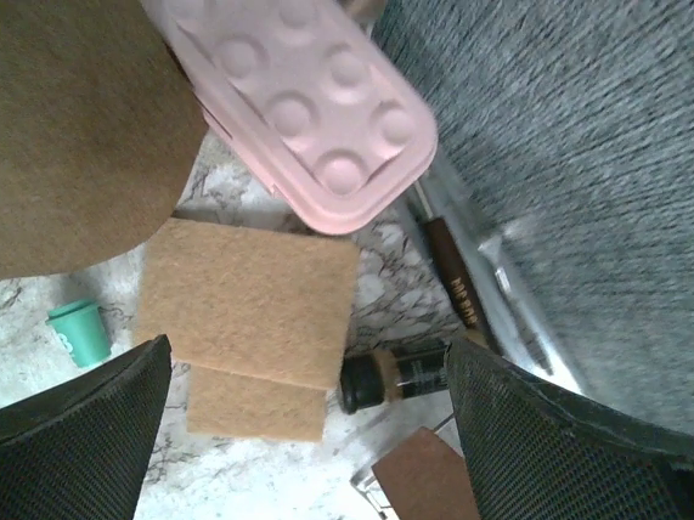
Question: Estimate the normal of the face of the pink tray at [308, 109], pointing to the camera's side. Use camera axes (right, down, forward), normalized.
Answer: x=0.16, y=-0.07, z=-0.99

